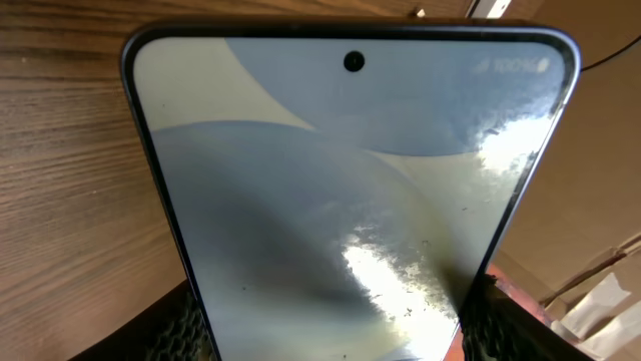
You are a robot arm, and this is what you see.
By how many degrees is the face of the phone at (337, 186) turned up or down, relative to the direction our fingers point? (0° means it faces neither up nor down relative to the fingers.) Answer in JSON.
{"direction": "down", "degrees": 4}
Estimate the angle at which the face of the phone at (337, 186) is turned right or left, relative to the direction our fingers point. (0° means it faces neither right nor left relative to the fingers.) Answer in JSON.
{"direction": "right", "degrees": 1}
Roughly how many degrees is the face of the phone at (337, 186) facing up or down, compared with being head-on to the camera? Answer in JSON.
{"direction": "down", "degrees": 31}
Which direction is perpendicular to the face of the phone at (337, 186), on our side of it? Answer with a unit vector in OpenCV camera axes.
[0.01, 0.50, -0.86]
